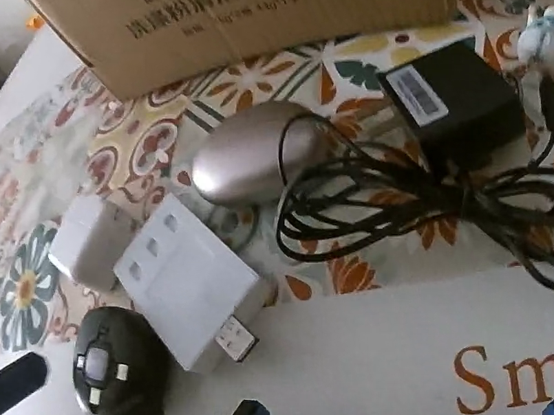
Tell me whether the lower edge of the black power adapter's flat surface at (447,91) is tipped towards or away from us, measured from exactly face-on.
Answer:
towards us
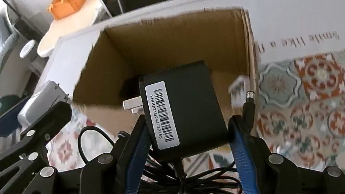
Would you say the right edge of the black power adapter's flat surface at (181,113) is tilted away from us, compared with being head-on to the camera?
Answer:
nope
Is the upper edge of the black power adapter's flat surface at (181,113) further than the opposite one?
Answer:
yep
